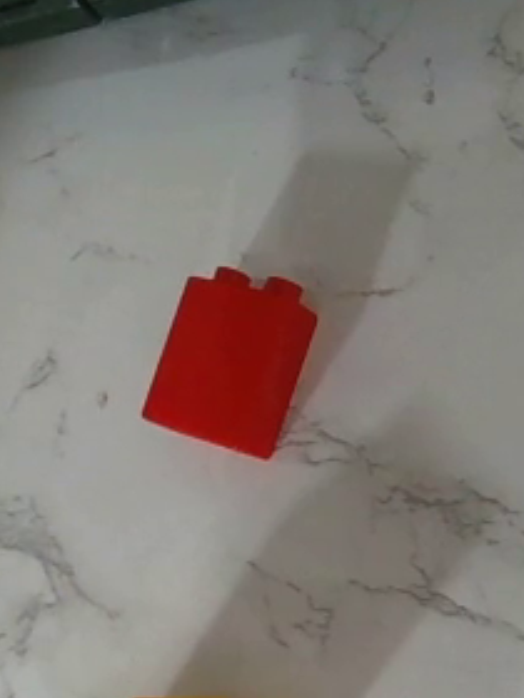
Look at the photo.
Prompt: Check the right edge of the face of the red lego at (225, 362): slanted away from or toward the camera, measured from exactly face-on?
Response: Toward the camera.

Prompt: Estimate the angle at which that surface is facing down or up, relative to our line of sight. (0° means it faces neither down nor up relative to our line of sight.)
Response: 20 degrees up.

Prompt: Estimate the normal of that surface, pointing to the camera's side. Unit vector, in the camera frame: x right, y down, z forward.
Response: (-0.51, -0.31, -0.80)

